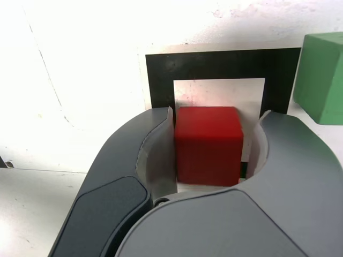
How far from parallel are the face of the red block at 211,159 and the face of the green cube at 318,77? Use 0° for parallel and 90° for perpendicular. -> 89 degrees
